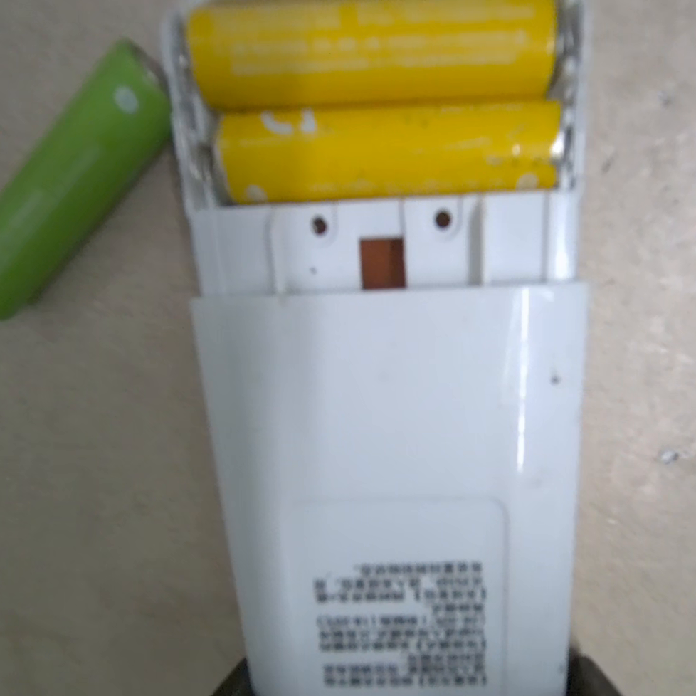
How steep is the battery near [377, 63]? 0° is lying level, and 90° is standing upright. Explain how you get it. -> Ends: right [556, 62]; left [190, 66]
Axis, left to right (right, down, forward): x=0.99, y=-0.01, z=-0.16
Up: x=-0.18, y=0.18, z=-0.97
Result: 1 deg
